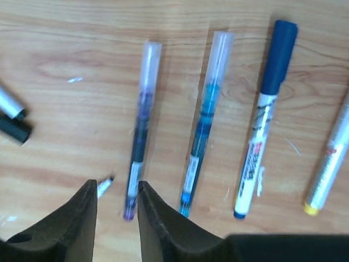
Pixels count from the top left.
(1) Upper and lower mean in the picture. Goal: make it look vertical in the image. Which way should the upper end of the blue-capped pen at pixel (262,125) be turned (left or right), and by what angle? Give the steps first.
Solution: Ends: upper (288,20); lower (237,218)
Result: turn it 14° left
